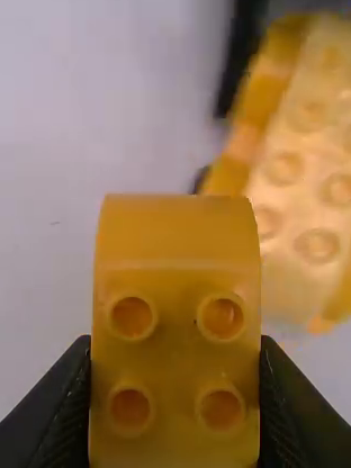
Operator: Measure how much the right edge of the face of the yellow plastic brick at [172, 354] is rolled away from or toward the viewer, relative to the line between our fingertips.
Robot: toward by 1°
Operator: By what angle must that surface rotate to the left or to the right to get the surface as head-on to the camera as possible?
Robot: turn it right by 1°
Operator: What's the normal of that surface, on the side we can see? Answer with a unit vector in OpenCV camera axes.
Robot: (-0.01, -0.05, -1.00)
